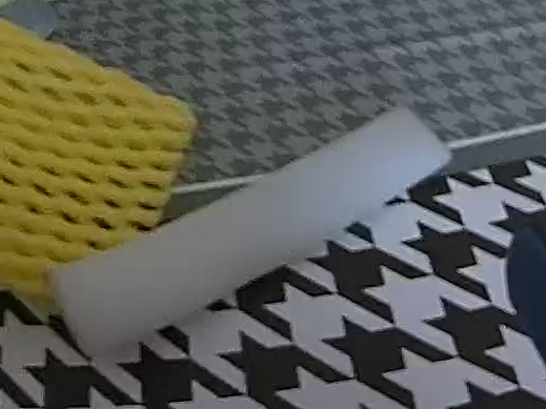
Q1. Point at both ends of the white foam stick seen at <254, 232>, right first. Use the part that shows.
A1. <434, 126> and <69, 326>

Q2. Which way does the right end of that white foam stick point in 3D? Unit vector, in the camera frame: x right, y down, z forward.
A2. x=0.83, y=-0.46, z=0.32

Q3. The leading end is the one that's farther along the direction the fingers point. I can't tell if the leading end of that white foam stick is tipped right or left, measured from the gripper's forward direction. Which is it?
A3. right

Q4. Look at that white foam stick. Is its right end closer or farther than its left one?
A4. farther

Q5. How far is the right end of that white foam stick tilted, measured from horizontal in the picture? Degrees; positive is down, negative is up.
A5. -29

